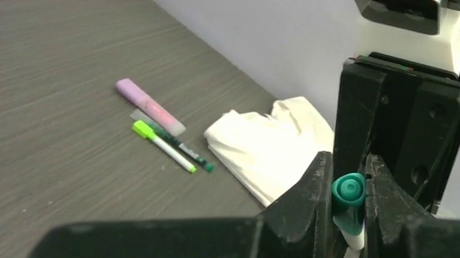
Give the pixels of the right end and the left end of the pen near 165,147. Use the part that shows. 195,171 and 134,122
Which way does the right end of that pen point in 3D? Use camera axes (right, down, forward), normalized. [0.75, 0.64, -0.17]
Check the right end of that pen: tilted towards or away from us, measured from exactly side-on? Towards us
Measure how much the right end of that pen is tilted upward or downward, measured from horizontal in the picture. Downward by 39 deg
